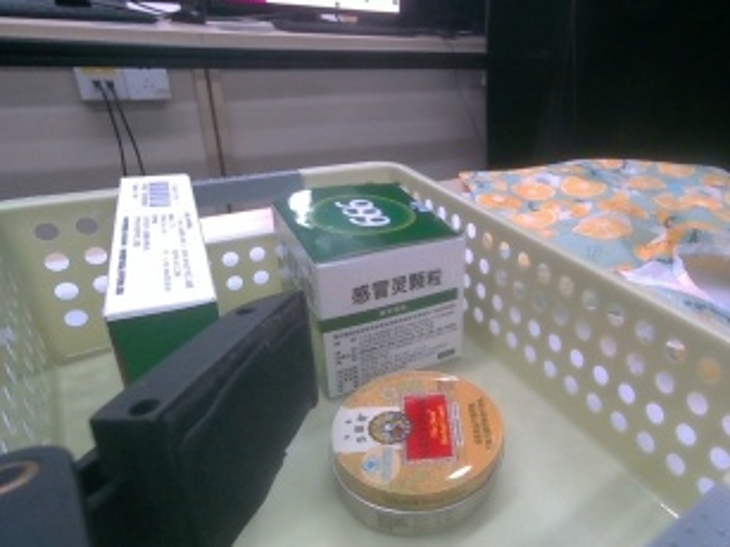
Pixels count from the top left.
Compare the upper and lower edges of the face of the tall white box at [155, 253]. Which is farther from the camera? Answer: upper
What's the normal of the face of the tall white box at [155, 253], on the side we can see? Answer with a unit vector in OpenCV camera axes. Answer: [-0.03, -0.89, -0.45]
